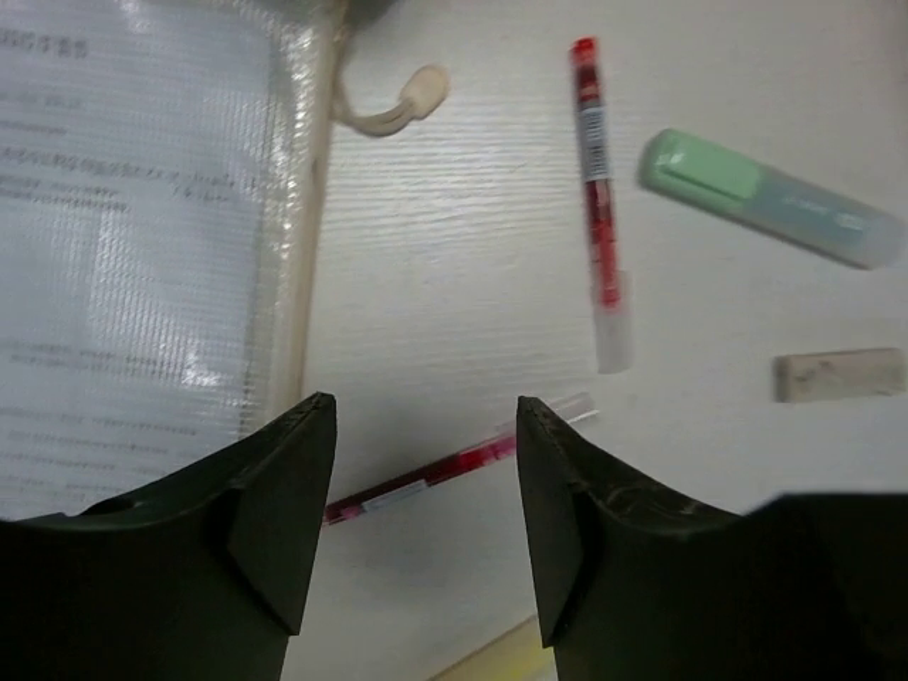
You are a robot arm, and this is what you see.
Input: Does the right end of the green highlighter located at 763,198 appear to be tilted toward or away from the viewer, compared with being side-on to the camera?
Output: Away
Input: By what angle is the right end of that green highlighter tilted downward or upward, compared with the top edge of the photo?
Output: 22 degrees down
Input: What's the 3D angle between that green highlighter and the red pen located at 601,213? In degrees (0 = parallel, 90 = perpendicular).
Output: 63 degrees
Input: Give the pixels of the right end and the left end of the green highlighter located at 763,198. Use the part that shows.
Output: 900,253 and 645,151
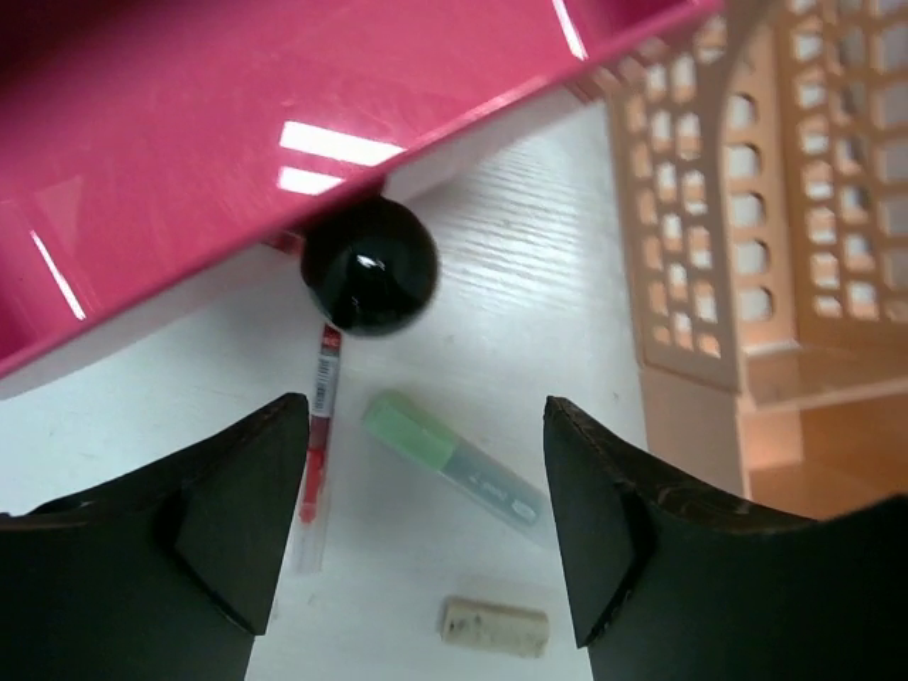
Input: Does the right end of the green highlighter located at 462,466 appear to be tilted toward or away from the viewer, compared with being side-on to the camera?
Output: Away
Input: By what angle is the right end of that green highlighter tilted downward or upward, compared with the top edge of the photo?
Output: 36 degrees down
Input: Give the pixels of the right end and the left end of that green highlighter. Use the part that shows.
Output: 557,534 and 373,401
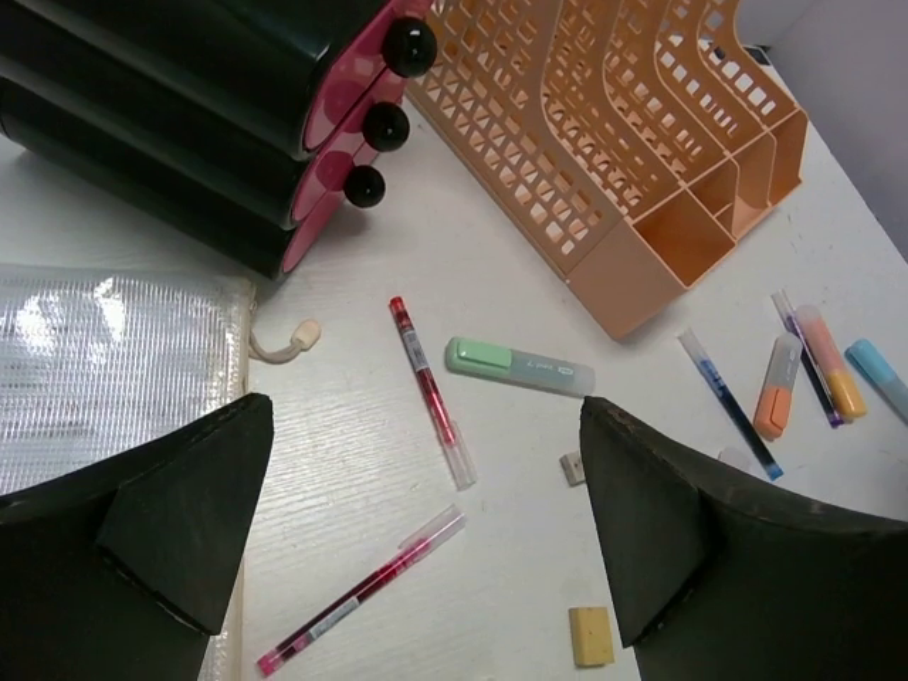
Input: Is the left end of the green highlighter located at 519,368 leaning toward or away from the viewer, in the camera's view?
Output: Toward
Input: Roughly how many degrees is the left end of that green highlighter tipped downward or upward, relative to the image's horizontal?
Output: 12 degrees up
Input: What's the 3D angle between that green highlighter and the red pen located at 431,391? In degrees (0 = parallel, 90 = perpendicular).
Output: 63 degrees
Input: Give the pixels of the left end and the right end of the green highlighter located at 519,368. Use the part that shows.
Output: 445,353 and 595,384
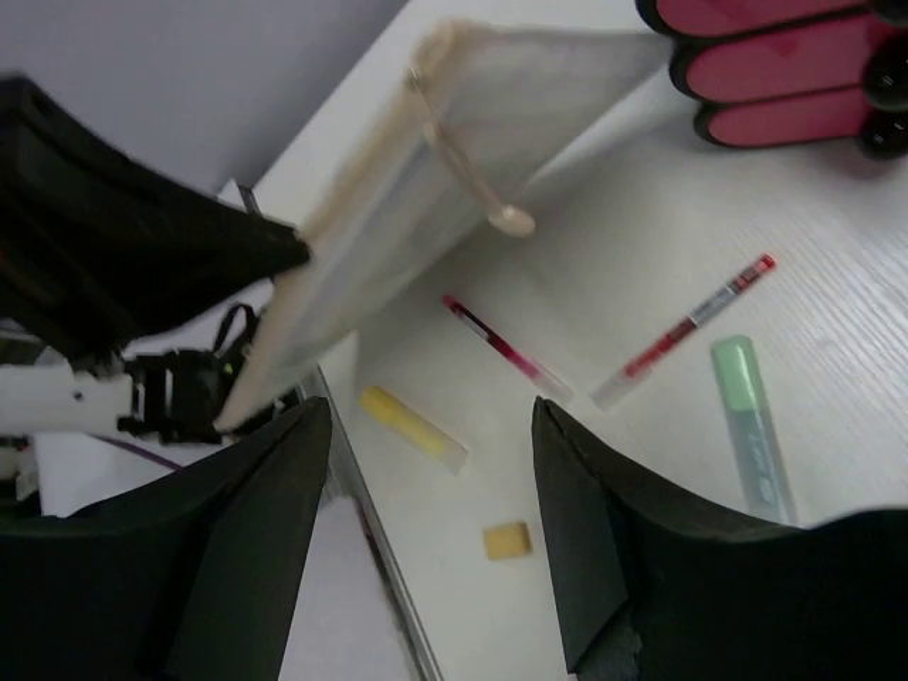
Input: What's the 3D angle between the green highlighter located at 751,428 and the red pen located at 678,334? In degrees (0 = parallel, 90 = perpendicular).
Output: 63 degrees
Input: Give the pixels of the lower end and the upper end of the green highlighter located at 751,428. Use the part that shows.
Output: 776,525 and 727,337
